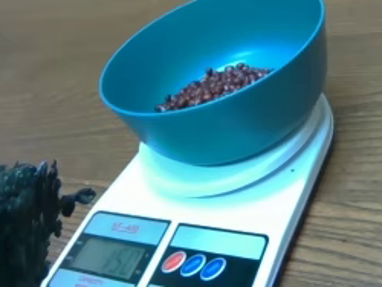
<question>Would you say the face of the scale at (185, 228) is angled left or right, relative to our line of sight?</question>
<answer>left</answer>
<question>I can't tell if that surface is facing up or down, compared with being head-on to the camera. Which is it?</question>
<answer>up</answer>
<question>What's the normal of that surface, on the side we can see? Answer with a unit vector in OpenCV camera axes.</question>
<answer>x=-0.41, y=-0.67, z=-0.62</answer>
